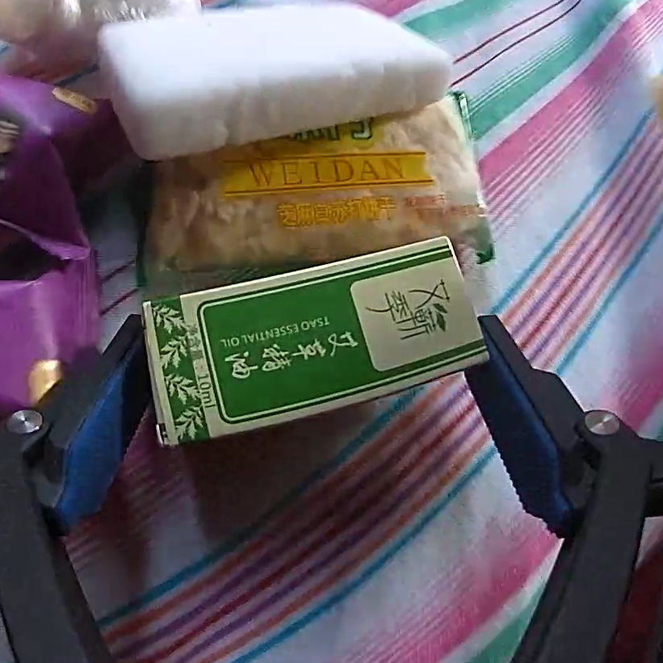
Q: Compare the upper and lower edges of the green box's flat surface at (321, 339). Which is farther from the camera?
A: upper
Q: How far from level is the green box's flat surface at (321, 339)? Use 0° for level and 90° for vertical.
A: 6°
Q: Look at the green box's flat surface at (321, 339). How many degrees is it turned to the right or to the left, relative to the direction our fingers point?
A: right by 5°
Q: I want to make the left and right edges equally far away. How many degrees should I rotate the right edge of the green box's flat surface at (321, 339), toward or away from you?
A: turn it toward me by 6°
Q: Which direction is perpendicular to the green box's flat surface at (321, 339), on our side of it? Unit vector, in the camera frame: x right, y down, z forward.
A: x=0.12, y=-0.20, z=-0.97
